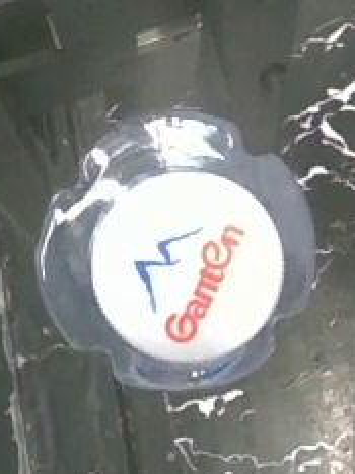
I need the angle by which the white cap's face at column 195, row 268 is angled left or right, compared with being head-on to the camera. 1° right
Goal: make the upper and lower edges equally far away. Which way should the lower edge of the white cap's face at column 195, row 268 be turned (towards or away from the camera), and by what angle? Turn it 6° towards the camera
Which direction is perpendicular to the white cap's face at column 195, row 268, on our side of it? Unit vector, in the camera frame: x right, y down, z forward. [-0.01, 0.06, -1.00]
